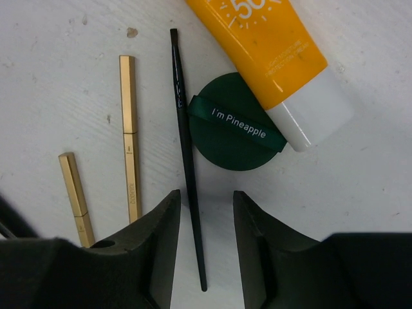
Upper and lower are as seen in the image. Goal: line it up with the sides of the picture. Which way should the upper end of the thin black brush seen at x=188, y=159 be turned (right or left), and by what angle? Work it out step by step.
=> Ends: upper x=172, y=28; lower x=204, y=291
Result: Turn it right by 7°.
